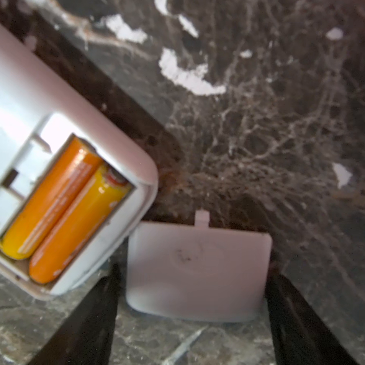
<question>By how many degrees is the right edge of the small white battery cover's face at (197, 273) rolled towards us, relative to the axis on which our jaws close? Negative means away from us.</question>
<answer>1</answer>
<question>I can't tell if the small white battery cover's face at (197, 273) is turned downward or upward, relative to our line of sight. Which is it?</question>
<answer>Down.</answer>
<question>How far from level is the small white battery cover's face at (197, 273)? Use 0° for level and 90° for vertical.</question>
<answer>5°.</answer>
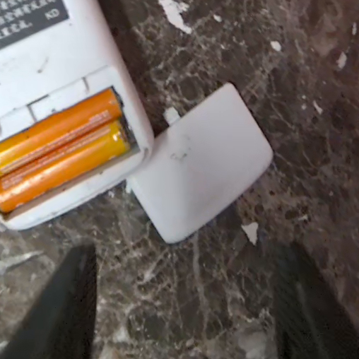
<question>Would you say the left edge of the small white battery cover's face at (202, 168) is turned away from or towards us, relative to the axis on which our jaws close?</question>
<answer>Towards.</answer>
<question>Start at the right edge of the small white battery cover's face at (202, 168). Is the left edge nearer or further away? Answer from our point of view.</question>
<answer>Nearer.</answer>
